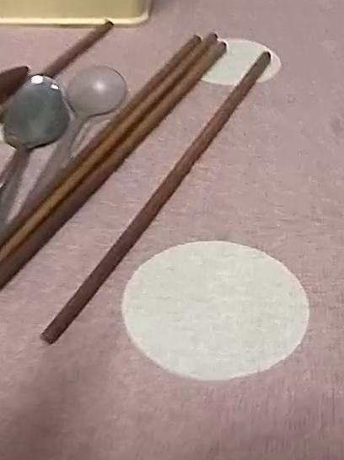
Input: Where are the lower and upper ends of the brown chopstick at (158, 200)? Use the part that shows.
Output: (44, 341) and (268, 52)
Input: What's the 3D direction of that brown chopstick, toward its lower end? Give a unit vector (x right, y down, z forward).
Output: [-0.45, 0.66, -0.60]
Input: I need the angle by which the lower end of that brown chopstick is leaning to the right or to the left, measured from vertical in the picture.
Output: Left by 38°.
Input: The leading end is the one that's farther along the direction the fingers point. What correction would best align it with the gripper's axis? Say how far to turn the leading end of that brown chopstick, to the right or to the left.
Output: Turn it left by 26°.
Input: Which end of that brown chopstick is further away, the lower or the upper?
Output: Upper.
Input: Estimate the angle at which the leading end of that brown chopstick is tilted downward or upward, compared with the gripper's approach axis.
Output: Up by 10°.
